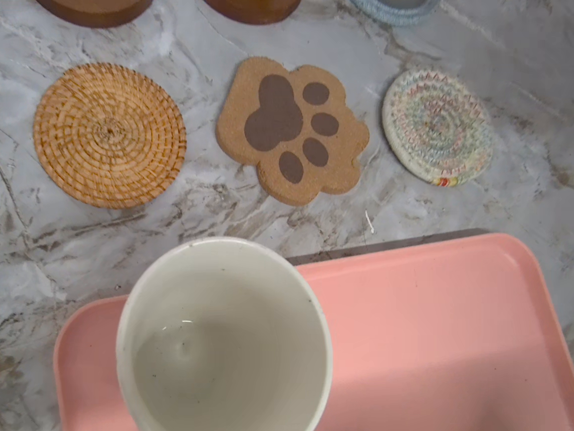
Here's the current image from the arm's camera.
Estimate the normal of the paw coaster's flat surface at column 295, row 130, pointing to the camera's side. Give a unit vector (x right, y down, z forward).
x=0.41, y=-0.41, z=-0.82
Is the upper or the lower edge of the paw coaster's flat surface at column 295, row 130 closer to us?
the lower edge
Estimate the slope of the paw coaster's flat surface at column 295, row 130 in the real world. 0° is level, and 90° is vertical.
0 deg
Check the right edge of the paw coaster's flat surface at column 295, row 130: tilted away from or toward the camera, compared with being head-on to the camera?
away
